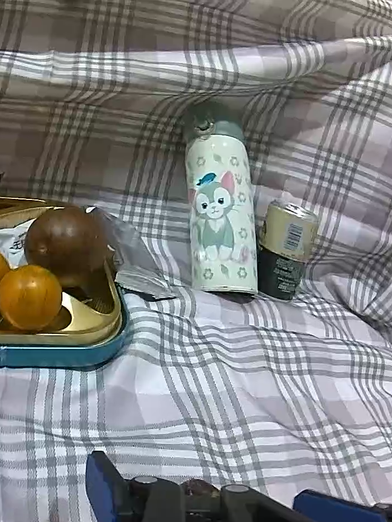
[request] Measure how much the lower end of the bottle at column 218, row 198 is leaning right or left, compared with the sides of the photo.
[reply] 6° right.
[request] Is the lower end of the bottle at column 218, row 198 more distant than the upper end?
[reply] No.
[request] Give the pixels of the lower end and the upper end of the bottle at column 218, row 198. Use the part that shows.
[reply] column 224, row 294 and column 205, row 103
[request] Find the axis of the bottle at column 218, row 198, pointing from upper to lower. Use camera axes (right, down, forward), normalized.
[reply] [0.02, 0.99, -0.17]
